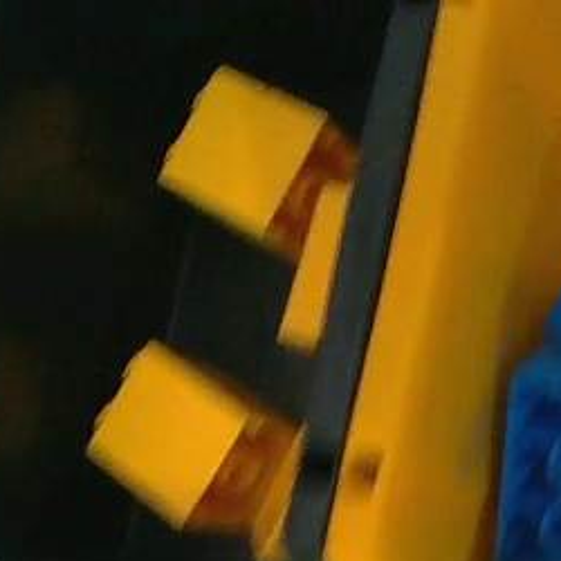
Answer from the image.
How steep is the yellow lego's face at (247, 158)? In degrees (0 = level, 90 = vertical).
2 degrees

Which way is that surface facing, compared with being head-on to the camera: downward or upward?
Upward

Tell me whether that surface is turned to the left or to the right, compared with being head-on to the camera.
To the left

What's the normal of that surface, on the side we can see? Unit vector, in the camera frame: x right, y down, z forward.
[-0.50, -0.31, -0.81]

